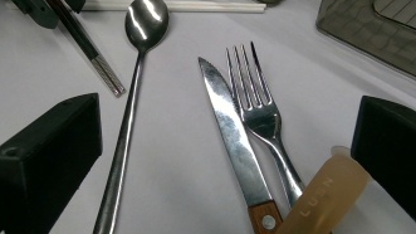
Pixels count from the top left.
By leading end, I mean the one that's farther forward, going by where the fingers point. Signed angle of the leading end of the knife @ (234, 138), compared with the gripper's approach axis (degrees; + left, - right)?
15
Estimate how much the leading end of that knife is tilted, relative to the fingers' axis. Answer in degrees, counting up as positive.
30
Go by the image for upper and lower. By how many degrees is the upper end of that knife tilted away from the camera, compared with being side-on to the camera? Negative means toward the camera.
31
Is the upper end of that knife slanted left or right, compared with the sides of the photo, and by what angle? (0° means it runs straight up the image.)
21° left
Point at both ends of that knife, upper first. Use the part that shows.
(204, 56) and (270, 233)
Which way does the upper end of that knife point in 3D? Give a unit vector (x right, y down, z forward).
[-0.25, -0.79, 0.55]
